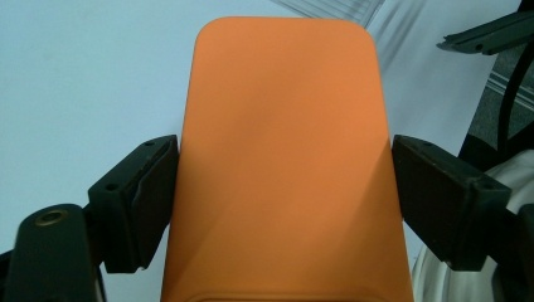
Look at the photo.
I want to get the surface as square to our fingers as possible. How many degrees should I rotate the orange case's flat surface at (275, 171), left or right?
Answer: turn it 3 degrees left
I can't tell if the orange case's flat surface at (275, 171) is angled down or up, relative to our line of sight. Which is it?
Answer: up
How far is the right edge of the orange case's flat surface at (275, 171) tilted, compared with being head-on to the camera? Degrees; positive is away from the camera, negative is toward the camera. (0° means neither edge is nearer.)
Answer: 4
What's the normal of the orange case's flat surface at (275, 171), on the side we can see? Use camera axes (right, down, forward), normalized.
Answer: x=0.04, y=-0.33, z=-0.94
